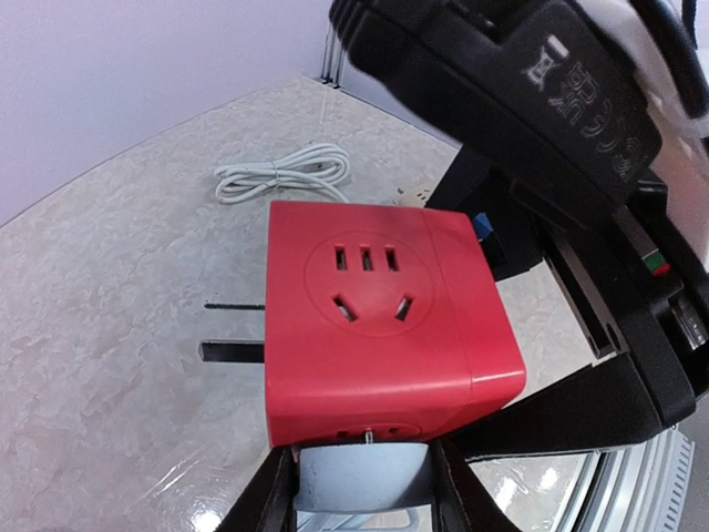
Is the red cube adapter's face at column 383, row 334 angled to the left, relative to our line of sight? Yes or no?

No.

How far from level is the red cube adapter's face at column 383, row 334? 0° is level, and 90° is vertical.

2 deg.

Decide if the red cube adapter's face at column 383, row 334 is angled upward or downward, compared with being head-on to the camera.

Upward.

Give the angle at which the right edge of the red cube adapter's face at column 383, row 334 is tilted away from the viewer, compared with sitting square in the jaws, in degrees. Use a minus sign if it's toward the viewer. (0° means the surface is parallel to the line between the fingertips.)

8

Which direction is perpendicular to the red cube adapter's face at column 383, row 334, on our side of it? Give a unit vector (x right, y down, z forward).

x=0.12, y=-0.63, z=-0.77

